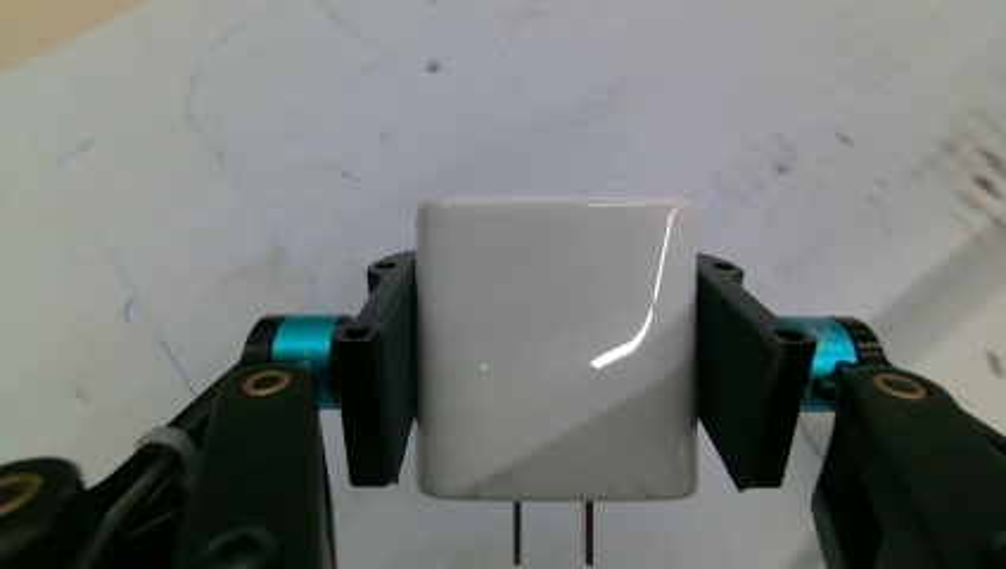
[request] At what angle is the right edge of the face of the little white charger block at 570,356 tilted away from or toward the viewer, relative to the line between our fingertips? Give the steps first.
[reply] Normal (right, down, forward): [-0.03, -0.02, -1.00]
Line between the fingertips: [1.00, 0.00, 0.00]
Result: Toward the viewer by 2 degrees
